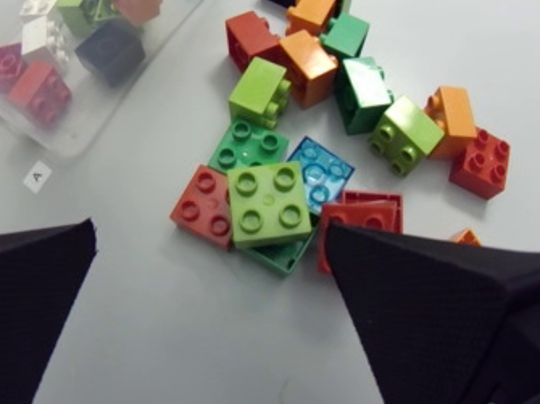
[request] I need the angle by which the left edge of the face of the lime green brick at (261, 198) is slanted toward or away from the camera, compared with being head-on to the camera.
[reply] 2 degrees toward.
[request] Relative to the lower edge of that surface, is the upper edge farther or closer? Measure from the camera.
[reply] Farther.
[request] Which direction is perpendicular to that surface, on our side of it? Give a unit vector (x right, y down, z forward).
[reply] (0.05, -0.29, -0.96)
